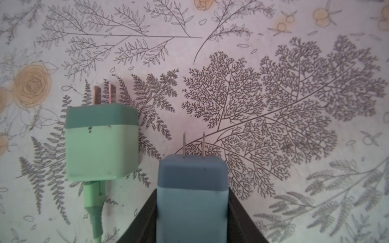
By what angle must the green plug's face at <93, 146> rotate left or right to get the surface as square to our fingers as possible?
turn it 6 deg right
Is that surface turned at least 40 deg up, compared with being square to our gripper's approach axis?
nope
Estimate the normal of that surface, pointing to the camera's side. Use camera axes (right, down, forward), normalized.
(-0.06, -0.02, -1.00)
